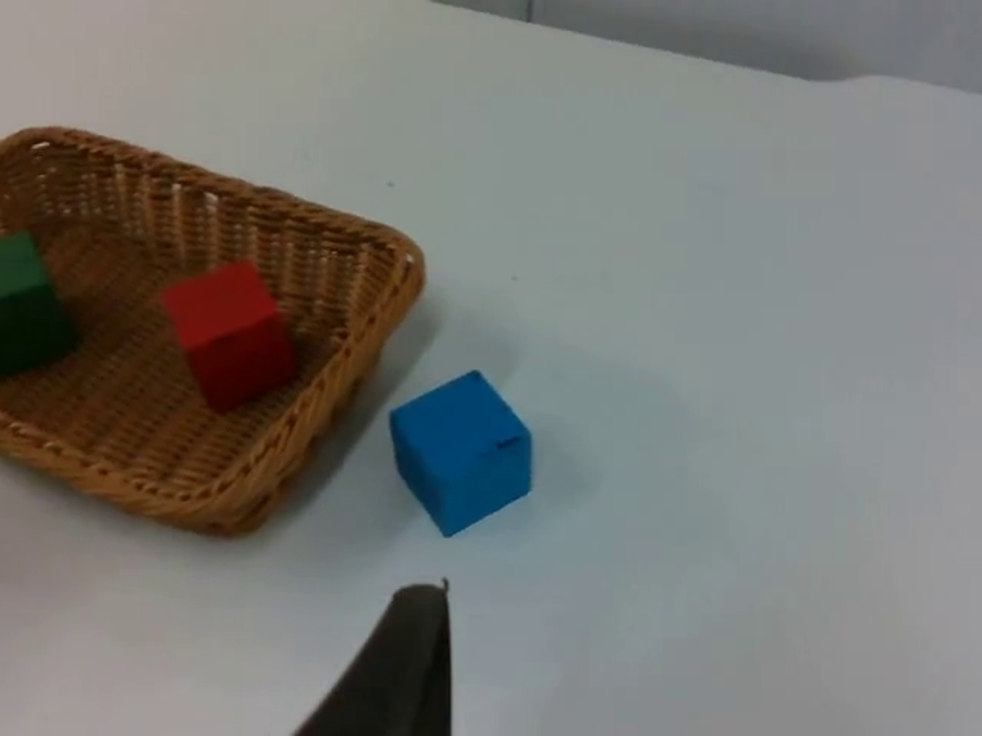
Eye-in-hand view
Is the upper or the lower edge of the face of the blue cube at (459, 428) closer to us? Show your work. Normal (right, down, forward): [-0.02, -0.67, -0.74]
Result: Lower
